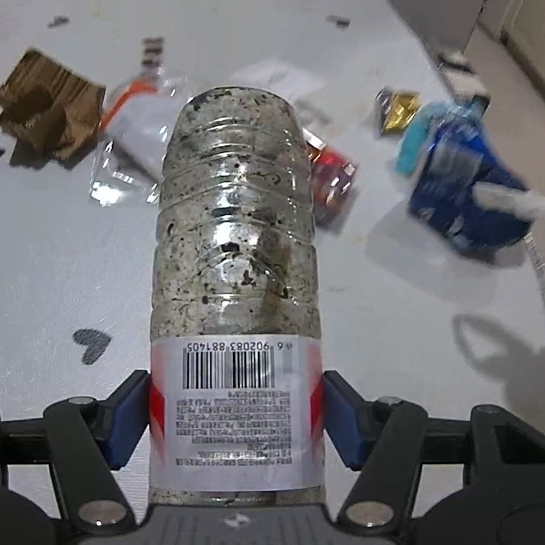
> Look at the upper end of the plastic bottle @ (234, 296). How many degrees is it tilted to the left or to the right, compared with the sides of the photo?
0 degrees.
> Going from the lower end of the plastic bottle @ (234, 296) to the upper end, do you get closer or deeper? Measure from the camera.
Deeper.
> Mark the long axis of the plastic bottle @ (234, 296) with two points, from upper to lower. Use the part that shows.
(235, 87) and (234, 505)
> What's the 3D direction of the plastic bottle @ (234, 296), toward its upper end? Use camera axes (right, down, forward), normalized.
(-0.03, -0.93, 0.37)
